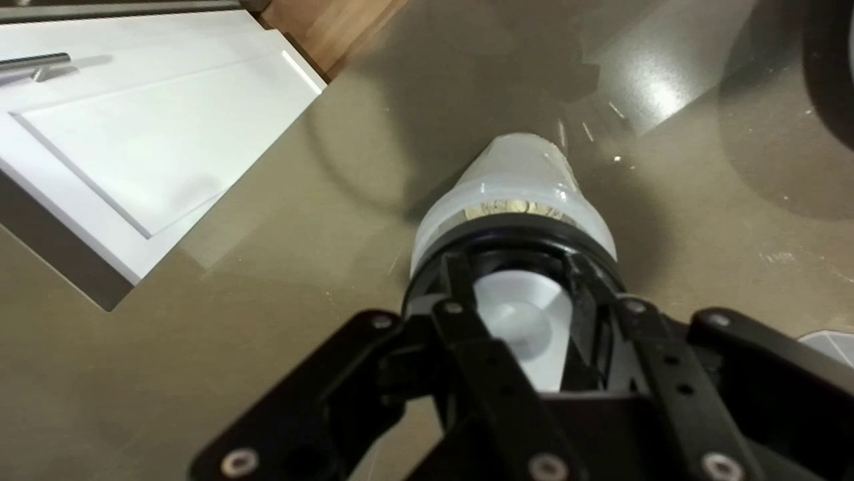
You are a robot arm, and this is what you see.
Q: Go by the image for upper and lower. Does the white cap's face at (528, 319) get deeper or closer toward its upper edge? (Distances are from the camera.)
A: Closer
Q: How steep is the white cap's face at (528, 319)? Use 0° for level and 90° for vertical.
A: 16°
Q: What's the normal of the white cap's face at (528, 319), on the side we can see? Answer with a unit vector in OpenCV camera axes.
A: x=-0.10, y=0.18, z=-0.98
